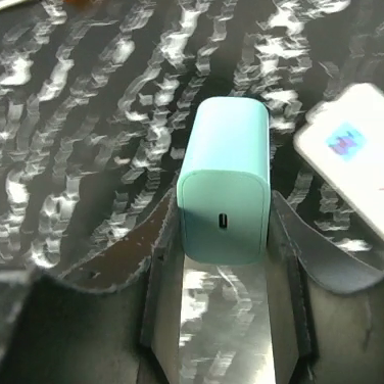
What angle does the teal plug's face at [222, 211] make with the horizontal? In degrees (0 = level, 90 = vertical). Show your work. Normal (right, down, forward): [-0.15, 0.59, -0.79]
Up: [-0.27, -0.10, -0.96]
Result: 42 degrees.
